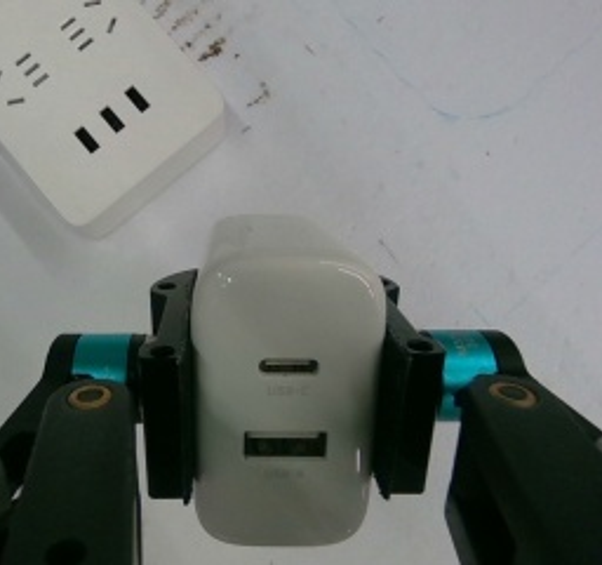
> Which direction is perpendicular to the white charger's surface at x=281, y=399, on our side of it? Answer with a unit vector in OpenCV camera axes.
x=0.14, y=0.24, z=-0.96
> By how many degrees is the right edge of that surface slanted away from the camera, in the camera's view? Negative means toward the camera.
6
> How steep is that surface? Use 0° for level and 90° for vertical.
20°.
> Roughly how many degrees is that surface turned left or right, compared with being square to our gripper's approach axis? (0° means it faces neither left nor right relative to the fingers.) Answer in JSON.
{"direction": "left", "degrees": 1}
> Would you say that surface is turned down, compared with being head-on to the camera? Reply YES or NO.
YES
